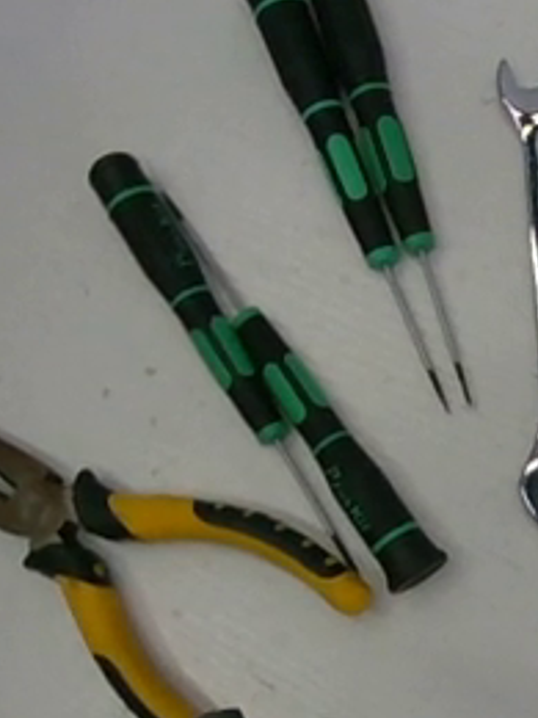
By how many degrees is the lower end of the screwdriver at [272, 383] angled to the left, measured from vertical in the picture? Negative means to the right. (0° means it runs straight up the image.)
-40

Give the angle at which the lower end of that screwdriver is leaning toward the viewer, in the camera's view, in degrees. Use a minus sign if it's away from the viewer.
23

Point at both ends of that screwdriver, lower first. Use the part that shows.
[432, 574] and [91, 165]

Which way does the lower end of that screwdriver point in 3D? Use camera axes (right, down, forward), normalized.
[0.58, 0.71, -0.40]

